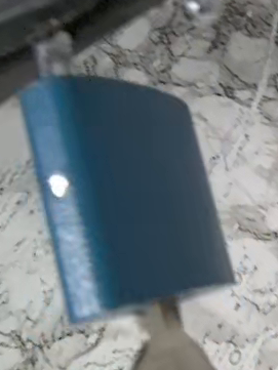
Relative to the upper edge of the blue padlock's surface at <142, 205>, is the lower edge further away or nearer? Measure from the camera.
Nearer.
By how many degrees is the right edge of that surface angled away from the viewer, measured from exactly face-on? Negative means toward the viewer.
42
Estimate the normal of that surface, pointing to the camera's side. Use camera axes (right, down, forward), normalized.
x=0.63, y=-0.30, z=-0.71
